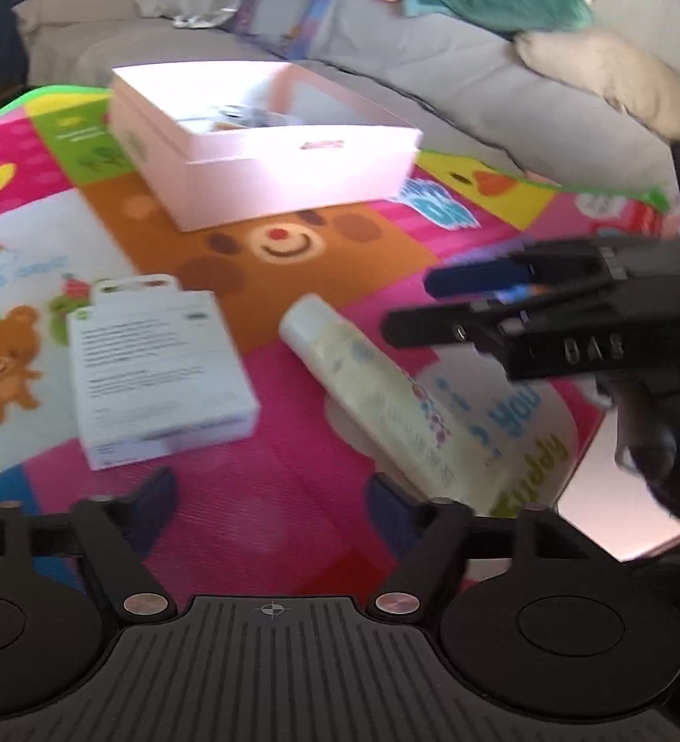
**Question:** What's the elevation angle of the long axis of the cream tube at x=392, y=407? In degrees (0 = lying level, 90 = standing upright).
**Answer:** 4 degrees

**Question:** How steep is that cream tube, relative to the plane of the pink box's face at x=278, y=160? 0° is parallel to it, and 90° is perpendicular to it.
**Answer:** 83 degrees

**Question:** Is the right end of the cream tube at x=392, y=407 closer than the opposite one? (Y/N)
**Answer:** Y

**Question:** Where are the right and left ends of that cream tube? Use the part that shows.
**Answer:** x=491, y=508 and x=288, y=309

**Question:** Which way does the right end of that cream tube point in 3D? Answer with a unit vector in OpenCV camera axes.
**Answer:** x=0.68, y=0.65, z=-0.34

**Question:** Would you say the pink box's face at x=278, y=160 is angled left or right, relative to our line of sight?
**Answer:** right

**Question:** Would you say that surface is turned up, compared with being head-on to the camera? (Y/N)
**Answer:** N

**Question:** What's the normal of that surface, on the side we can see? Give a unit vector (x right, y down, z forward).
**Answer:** x=0.58, y=0.71, z=-0.40

